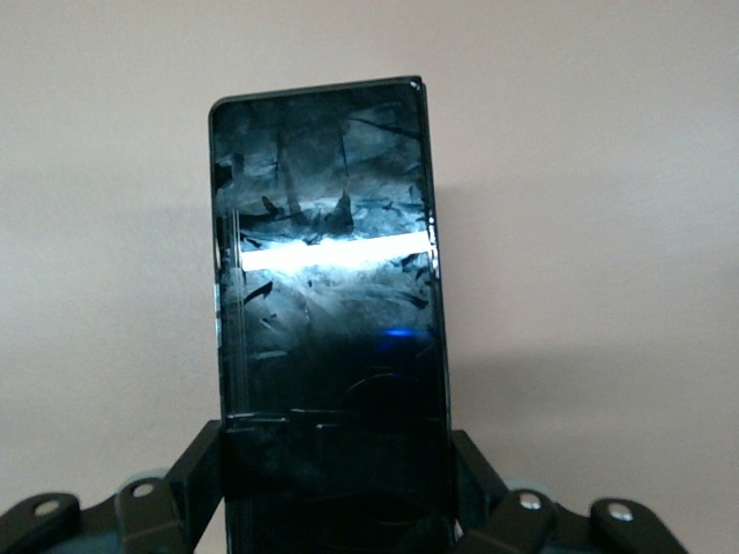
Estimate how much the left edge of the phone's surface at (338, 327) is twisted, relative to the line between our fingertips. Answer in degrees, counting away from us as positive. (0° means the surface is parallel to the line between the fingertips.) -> 5
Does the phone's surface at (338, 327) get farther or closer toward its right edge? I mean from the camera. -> closer
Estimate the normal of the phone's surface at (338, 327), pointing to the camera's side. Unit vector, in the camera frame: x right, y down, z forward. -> (-0.08, -0.05, -1.00)
